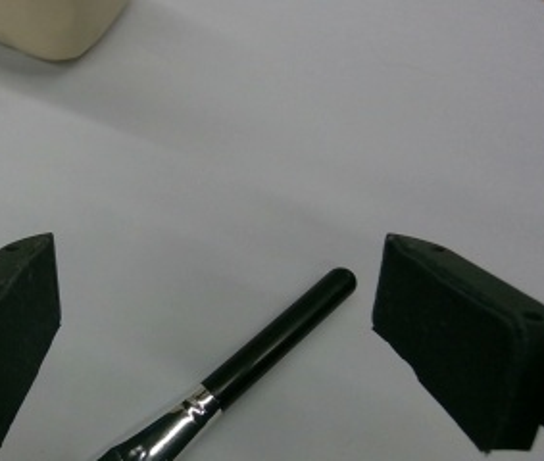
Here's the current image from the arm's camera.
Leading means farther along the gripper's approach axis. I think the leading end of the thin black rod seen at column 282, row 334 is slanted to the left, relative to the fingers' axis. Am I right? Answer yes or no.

No.

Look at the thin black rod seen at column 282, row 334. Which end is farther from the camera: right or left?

Right.

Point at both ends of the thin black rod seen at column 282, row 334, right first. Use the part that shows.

column 352, row 272 and column 212, row 396

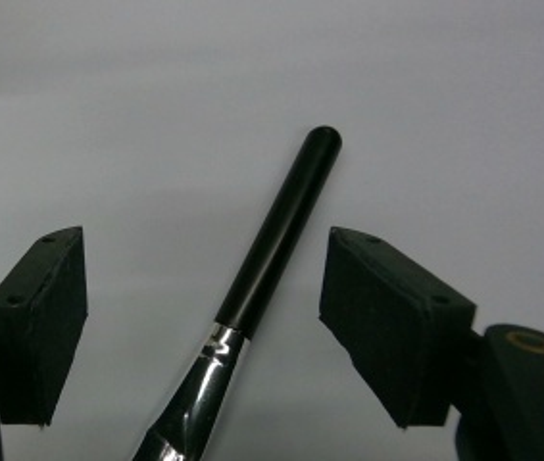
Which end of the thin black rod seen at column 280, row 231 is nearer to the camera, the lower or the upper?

Lower.

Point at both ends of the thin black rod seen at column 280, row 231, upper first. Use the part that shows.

column 331, row 128 and column 231, row 329

